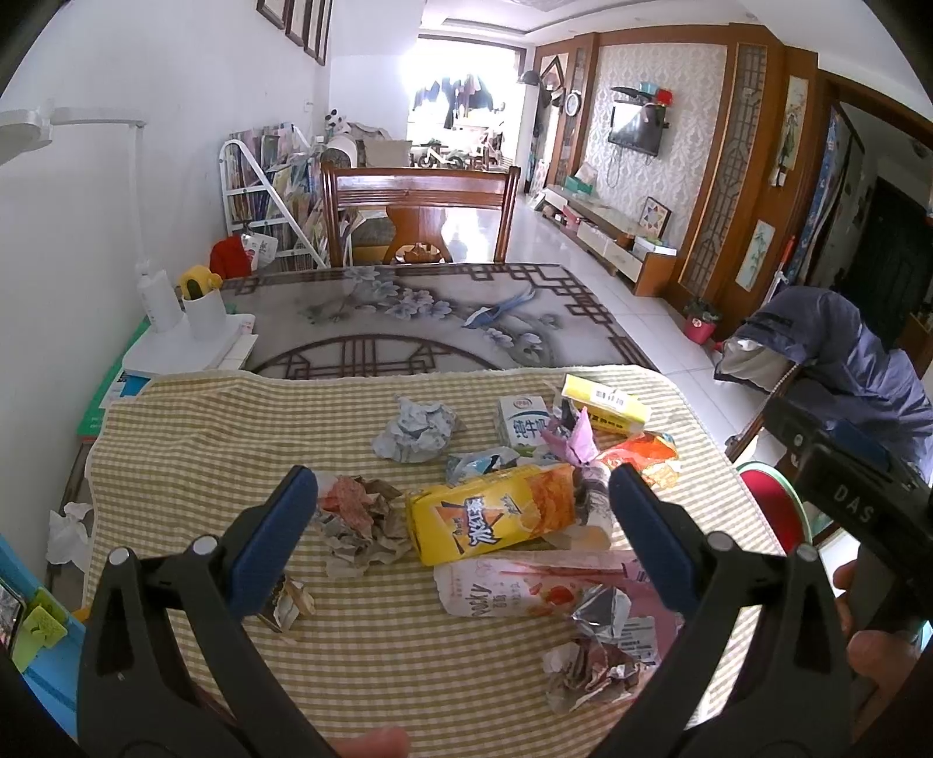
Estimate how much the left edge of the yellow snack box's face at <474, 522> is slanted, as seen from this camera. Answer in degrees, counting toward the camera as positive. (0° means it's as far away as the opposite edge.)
21

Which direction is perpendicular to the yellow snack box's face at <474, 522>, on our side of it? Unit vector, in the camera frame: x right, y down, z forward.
(0.33, -0.10, -0.94)

